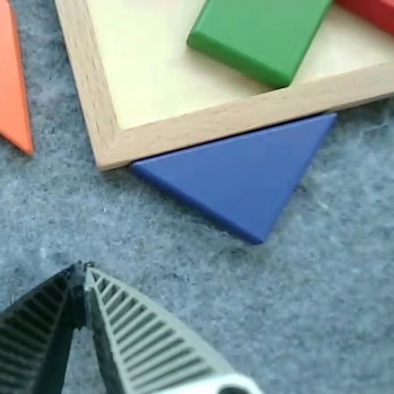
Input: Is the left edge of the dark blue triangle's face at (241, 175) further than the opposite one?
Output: nope
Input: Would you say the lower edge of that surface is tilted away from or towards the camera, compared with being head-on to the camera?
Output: towards the camera
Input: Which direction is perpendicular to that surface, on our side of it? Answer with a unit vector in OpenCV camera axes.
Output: [0.19, -0.13, -0.97]
